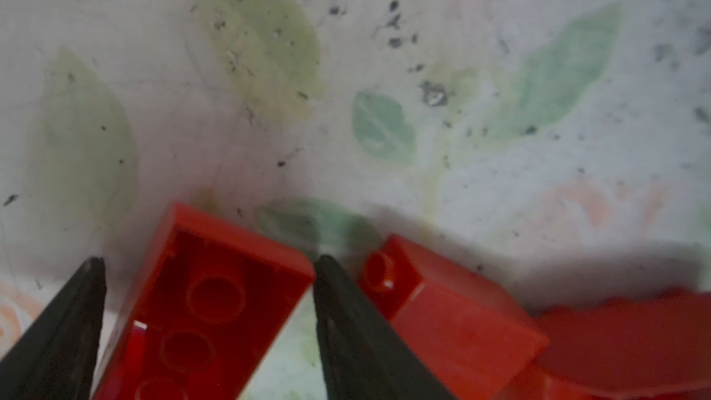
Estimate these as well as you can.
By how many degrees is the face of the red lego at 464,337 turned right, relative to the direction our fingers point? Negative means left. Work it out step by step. Normal (right, down, forward): [0.29, 0.51, -0.81]
Fingers: [-0.31, -0.68, 0.66]
Result: -3
